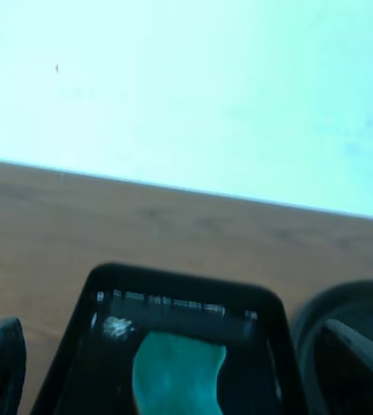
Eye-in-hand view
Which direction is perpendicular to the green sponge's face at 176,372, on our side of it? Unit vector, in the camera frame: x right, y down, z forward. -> (0.10, -0.82, -0.56)
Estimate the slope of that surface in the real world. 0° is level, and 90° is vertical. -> 6°
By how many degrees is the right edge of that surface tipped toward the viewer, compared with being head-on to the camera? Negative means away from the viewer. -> -6
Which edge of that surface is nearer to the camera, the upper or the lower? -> lower
